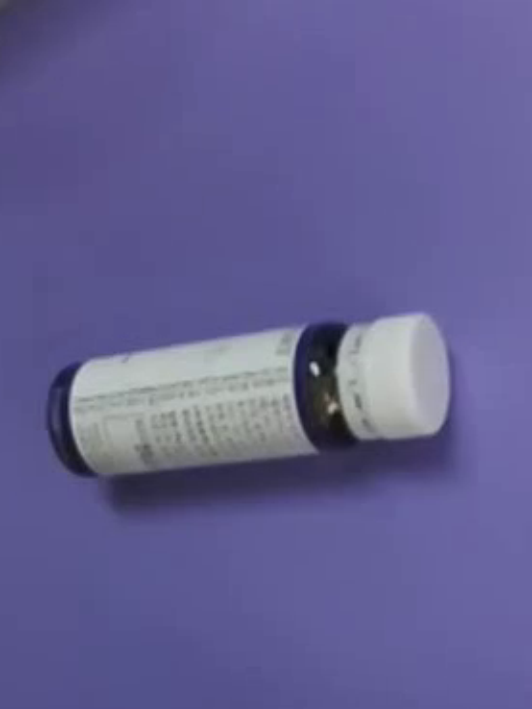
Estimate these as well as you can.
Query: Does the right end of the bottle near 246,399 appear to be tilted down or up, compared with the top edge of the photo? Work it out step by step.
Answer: Ends: right 449,369; left 48,427
Result: up
